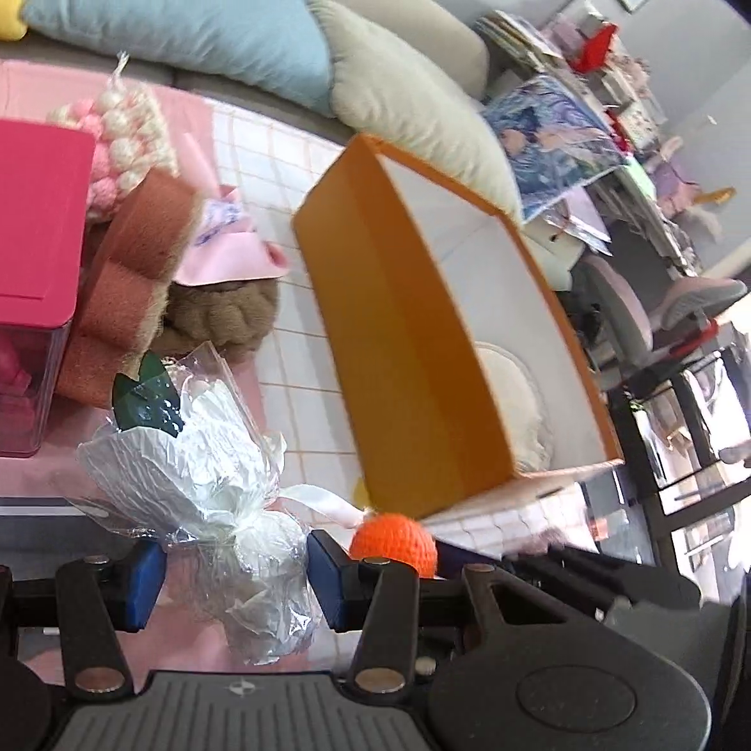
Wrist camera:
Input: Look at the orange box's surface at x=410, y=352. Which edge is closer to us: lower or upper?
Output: the lower edge
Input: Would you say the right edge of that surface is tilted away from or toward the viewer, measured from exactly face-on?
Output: toward the viewer
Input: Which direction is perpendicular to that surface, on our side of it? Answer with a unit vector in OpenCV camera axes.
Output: [-0.72, -0.09, -0.69]
